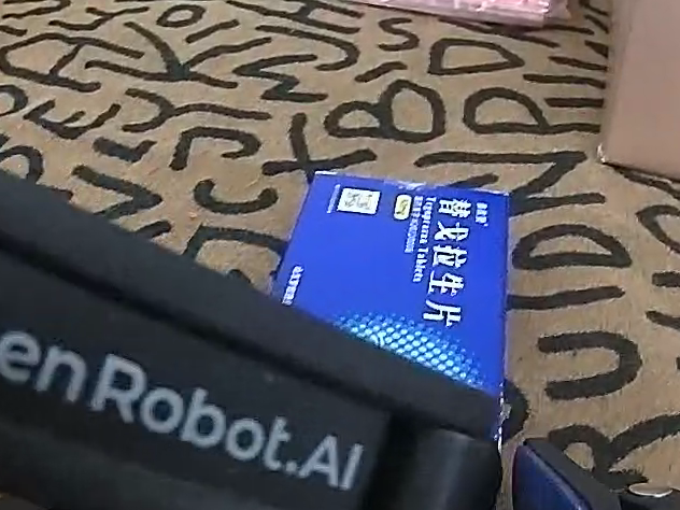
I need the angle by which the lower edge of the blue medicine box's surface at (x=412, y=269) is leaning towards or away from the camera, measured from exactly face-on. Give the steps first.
Normal (right, down, forward): (-0.03, -0.73, -0.69)
Result: Towards the camera by 46°.
